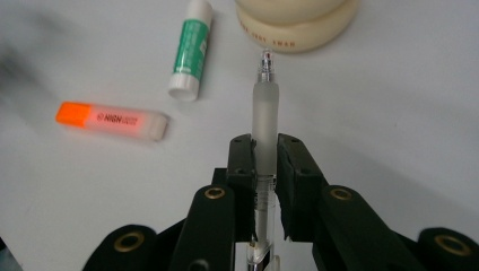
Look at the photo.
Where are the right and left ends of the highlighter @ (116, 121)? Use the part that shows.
(165, 129) and (56, 111)
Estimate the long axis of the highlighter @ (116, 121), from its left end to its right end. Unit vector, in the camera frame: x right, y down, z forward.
[0.94, 0.14, -0.31]
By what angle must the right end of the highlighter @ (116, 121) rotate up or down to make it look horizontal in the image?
Turn it 9° up
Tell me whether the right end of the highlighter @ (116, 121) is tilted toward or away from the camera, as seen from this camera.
Toward
